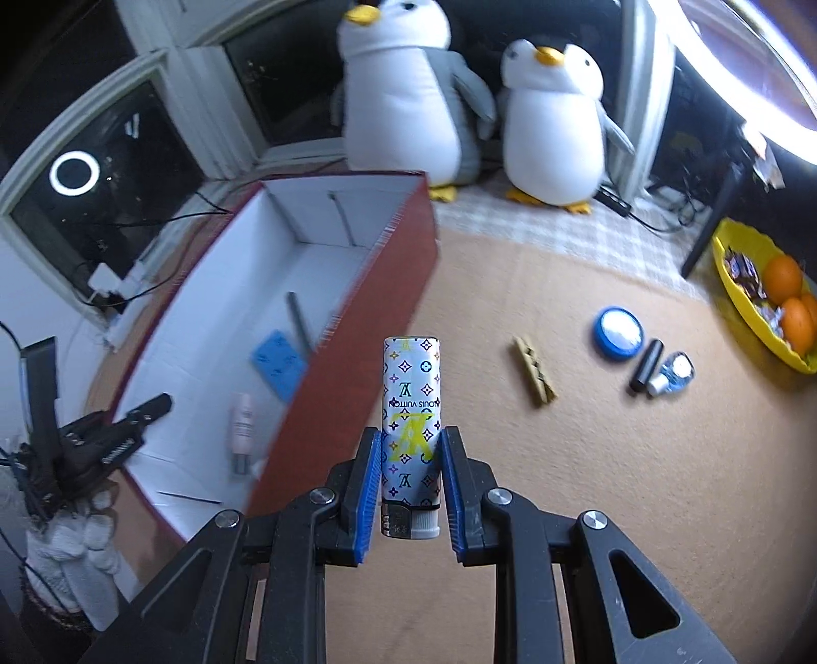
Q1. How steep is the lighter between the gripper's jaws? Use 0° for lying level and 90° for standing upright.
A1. 12°

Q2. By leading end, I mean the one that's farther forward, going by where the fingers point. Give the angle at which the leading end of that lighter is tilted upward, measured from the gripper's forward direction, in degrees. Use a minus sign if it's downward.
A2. 60

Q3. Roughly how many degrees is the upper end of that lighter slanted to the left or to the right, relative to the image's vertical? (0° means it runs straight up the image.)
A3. 1° to the right

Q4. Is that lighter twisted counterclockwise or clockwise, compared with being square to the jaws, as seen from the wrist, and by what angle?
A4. 1° clockwise

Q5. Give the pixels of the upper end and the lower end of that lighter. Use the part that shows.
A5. (412, 337) and (409, 539)

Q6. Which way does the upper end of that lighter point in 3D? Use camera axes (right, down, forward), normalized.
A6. x=0.01, y=-0.95, z=0.32

